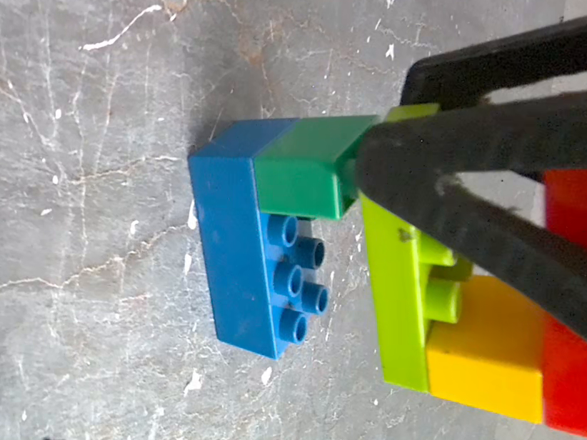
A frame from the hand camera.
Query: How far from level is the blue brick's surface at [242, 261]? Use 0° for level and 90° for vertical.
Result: 90 degrees
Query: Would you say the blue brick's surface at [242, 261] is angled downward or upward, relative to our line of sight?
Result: Down
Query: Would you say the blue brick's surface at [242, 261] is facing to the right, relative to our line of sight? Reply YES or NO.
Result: NO
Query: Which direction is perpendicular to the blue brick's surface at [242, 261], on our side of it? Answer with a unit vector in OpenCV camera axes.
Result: [-0.37, 0.42, -0.83]
